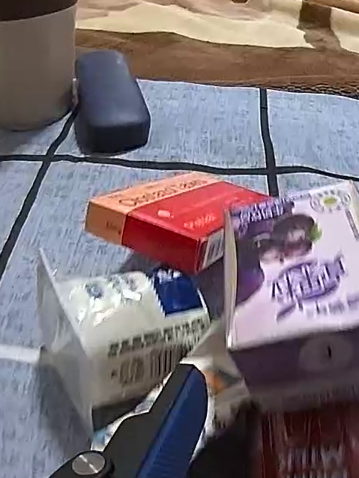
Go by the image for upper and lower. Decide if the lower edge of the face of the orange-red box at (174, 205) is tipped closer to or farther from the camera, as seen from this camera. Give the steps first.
Normal (right, down, forward): [0.15, -0.90, -0.40]
Result: closer to the camera
